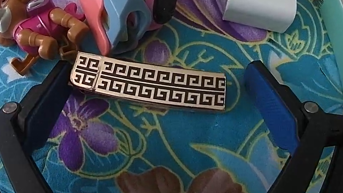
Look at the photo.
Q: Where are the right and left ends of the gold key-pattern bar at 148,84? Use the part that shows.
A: 227,92 and 71,68
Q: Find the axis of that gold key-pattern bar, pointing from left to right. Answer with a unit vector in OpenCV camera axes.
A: [0.99, 0.14, 0.05]
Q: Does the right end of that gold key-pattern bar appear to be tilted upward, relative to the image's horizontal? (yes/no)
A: no
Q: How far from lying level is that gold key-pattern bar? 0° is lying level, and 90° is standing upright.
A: 4°
